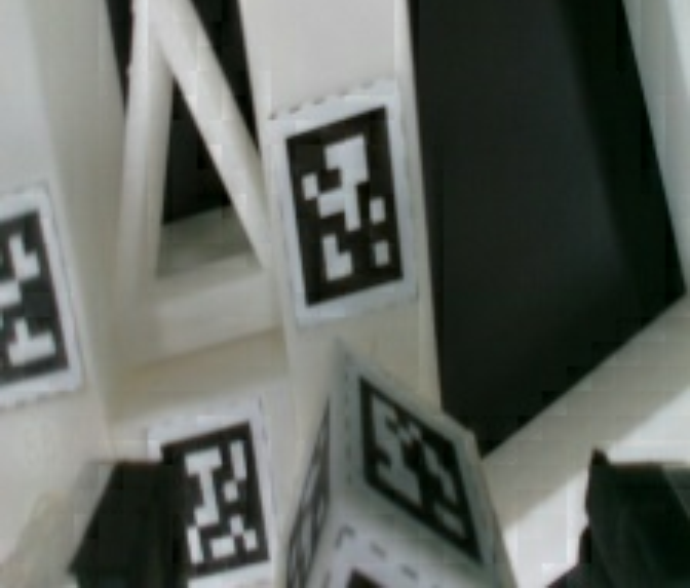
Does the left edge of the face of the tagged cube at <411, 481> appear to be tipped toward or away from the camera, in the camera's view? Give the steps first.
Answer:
Normal (right, down, forward): (0.40, -0.85, -0.34)
Result: Toward.
